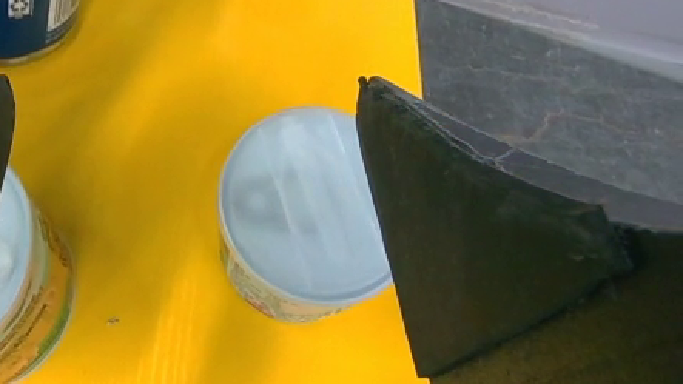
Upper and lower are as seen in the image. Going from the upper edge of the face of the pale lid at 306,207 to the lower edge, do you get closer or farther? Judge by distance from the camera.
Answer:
closer
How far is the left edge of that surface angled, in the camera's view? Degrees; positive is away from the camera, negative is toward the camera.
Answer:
-5
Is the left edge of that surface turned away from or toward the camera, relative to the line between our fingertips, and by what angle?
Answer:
away by 6 deg
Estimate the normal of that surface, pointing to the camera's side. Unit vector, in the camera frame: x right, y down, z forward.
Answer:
x=0.13, y=-0.26, z=-0.96
